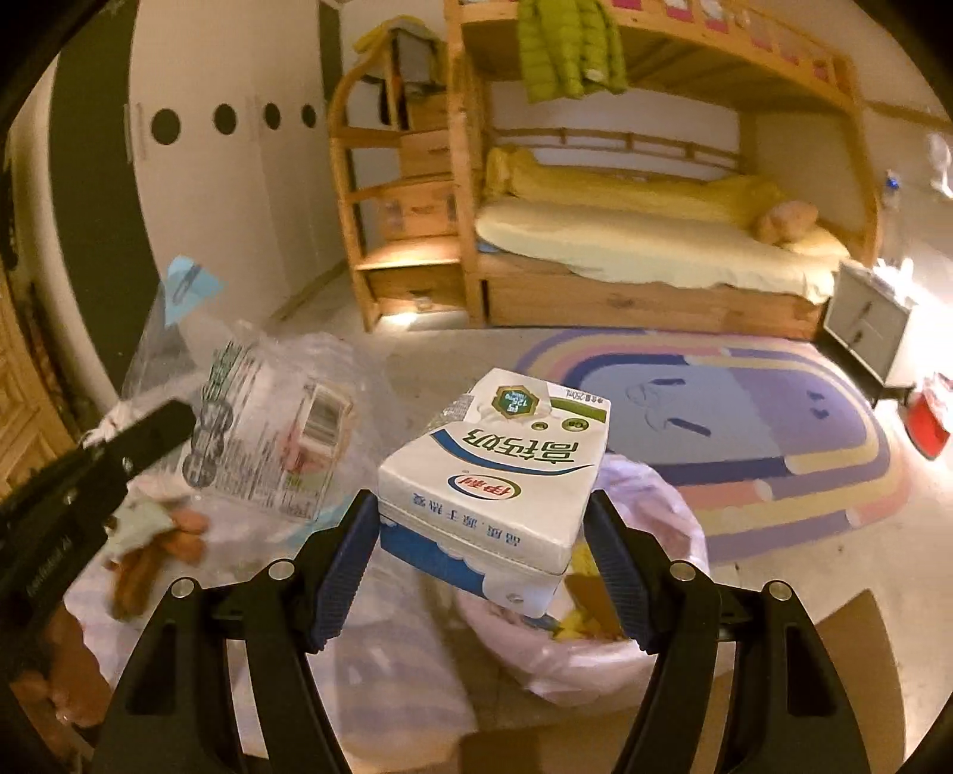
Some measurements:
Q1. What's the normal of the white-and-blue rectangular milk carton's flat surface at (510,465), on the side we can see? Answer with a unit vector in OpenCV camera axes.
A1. x=0.11, y=-0.92, z=-0.38

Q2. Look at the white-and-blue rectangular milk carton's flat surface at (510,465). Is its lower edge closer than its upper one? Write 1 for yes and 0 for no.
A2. 1

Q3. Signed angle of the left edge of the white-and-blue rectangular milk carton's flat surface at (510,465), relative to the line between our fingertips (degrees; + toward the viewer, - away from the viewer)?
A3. 6

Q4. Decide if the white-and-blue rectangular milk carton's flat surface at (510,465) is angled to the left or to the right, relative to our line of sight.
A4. Right.

